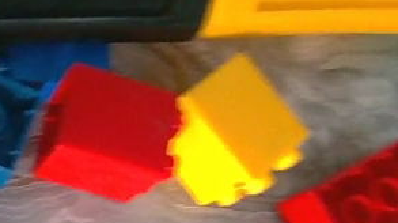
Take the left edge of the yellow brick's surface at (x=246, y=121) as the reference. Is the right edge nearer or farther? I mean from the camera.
farther
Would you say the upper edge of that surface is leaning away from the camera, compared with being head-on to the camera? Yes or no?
yes
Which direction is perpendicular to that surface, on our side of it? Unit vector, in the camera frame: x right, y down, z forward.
(0.52, -0.39, -0.76)
